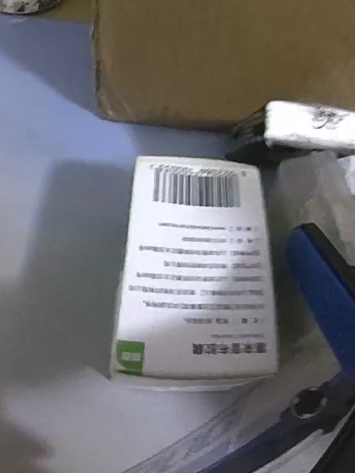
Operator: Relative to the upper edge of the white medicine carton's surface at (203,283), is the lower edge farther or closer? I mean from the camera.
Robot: closer
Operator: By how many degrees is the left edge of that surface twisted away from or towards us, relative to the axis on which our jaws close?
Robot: 1° towards us
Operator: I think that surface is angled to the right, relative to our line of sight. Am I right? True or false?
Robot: true
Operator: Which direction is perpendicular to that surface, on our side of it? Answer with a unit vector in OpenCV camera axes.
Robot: [0.14, -0.45, -0.88]
